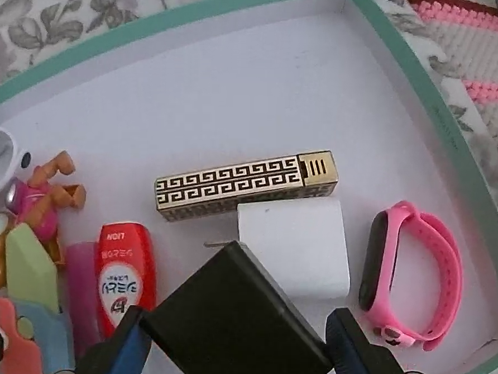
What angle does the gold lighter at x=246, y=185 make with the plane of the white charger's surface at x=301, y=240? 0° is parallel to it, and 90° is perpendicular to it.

2 deg.

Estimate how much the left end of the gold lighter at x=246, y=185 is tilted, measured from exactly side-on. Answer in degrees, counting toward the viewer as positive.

0

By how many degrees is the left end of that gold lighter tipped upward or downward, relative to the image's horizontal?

12 deg down.

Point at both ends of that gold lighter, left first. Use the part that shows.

x=155, y=205 and x=337, y=167

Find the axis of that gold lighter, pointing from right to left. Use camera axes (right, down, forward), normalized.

[-0.98, 0.21, 0.00]

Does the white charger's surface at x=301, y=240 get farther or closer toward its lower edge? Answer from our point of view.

Closer.

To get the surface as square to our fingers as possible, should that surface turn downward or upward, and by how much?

Turn it 29 deg down.

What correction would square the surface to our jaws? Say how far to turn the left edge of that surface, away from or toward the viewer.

Turn it 4 deg toward the viewer.

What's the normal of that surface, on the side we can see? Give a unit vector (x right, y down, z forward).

[-0.03, -0.34, -0.94]

